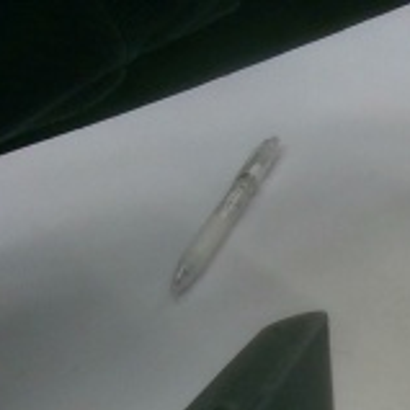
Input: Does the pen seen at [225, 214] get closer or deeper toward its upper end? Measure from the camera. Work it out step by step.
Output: Ends: upper [277, 138]; lower [173, 293]
Axis, lower to upper (right, down, forward): [0.40, -0.56, 0.72]
Result: Deeper
